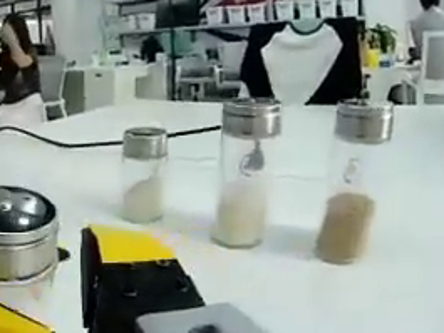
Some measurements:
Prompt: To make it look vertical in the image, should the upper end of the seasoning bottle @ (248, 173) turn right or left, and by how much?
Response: turn it left by 8 degrees

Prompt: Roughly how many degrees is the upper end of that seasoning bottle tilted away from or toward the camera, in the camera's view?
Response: toward the camera by 19 degrees

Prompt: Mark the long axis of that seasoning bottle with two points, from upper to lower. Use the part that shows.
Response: (254, 99) and (234, 247)

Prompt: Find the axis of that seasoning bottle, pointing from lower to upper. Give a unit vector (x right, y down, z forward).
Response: x=0.08, y=-0.95, z=-0.30

